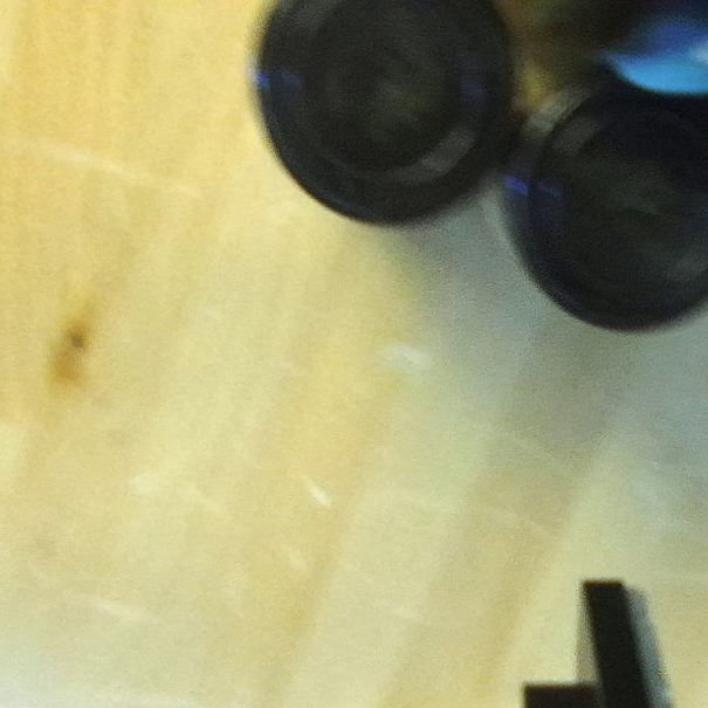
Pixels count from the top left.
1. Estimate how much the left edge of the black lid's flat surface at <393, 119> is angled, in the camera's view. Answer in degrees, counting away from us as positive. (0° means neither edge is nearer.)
-3
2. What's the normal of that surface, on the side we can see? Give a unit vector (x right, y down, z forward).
x=0.02, y=0.09, z=-1.00
